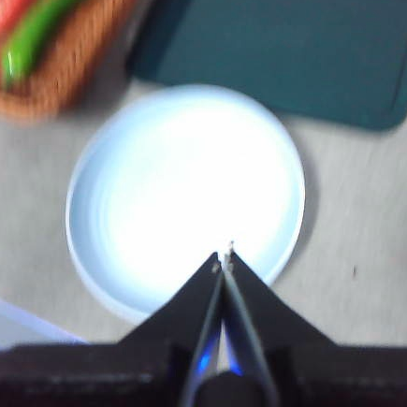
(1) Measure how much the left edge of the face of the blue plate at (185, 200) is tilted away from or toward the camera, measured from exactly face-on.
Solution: Away from the camera by 17 deg
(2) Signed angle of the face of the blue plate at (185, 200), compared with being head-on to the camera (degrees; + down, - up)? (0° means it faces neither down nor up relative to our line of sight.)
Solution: -17
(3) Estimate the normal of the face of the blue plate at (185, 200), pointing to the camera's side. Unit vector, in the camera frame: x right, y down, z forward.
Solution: [-0.24, -0.27, -0.93]
